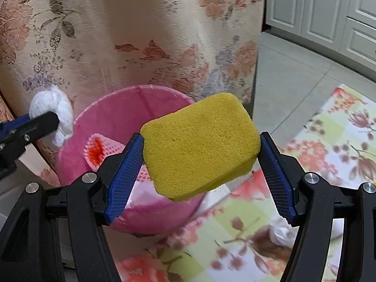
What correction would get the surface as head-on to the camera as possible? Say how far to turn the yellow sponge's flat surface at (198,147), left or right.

turn it 6° right

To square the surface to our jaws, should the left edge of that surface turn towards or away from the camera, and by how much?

turn it 5° towards the camera

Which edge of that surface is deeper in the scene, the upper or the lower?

the upper edge

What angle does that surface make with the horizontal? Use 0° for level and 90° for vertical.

18°

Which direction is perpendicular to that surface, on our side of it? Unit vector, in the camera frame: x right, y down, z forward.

[-0.14, -0.31, -0.94]

